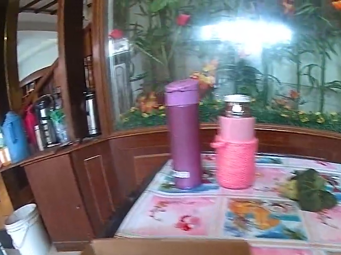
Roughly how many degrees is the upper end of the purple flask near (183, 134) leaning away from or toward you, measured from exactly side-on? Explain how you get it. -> Ends: upper (179, 79); lower (188, 189)
Axis, lower to upper (right, down, forward): [-0.11, -0.98, -0.15]
Result: 11° toward.
